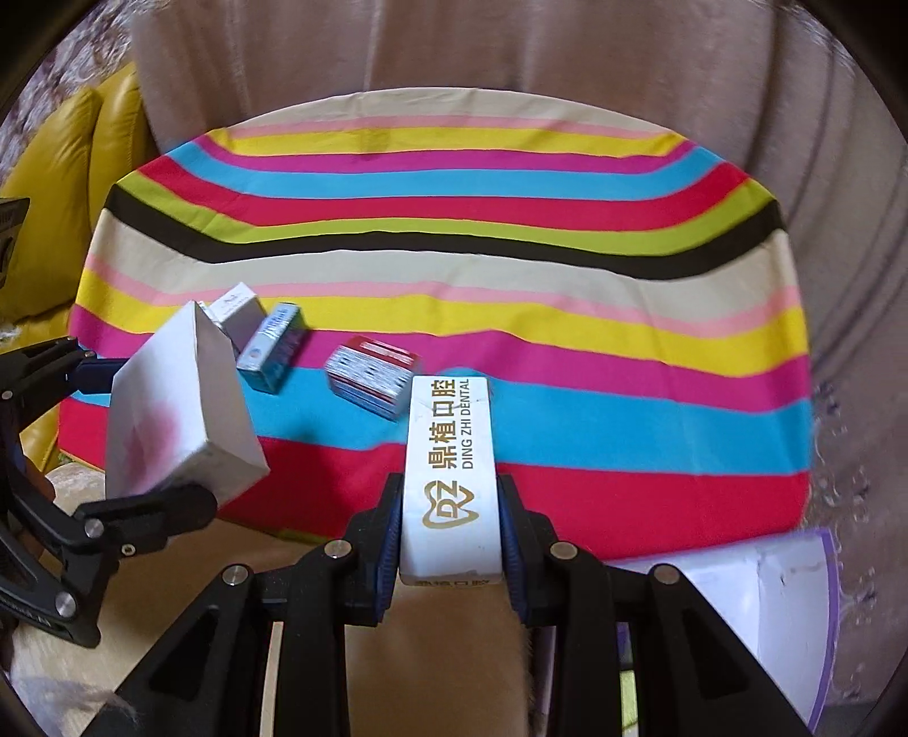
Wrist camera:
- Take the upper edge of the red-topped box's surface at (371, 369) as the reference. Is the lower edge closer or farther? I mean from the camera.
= closer
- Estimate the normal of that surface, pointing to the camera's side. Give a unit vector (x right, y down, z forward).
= (-0.01, -0.56, -0.83)
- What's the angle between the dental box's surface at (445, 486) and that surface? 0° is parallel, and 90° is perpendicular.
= 12°
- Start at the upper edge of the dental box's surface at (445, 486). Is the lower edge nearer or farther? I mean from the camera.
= nearer
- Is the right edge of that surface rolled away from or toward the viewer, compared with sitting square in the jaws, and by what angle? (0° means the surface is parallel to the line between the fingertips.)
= toward by 3°
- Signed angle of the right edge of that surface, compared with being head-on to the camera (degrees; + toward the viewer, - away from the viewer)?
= 4
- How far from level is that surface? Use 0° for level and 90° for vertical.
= 8°
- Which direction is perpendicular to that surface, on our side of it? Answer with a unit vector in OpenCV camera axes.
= (-0.04, -0.71, -0.70)
